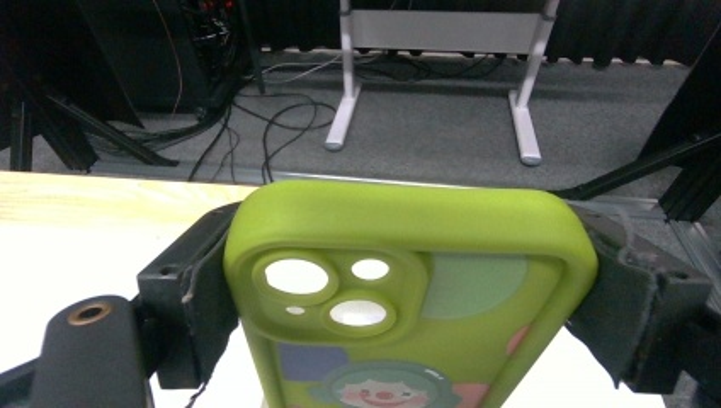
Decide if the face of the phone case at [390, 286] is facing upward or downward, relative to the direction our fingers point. Downward
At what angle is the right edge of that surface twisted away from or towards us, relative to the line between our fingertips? 0 deg
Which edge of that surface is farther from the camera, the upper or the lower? The lower edge
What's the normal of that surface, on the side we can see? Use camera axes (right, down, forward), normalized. (0.01, 0.61, -0.79)
